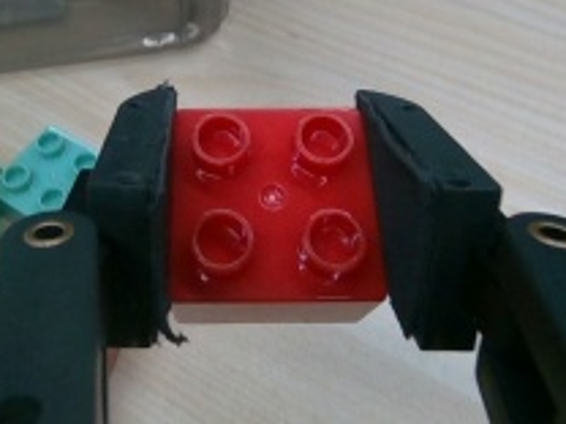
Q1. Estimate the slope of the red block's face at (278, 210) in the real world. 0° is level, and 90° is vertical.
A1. 13°

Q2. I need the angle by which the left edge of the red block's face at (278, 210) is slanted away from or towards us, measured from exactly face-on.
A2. towards by 5°

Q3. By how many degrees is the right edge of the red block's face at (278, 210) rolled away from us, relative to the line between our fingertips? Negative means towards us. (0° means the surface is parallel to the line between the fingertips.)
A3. -1

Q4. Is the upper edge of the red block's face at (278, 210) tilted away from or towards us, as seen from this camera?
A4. away

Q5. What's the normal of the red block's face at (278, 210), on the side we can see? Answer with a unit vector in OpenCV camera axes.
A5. x=0.10, y=-0.28, z=-0.96

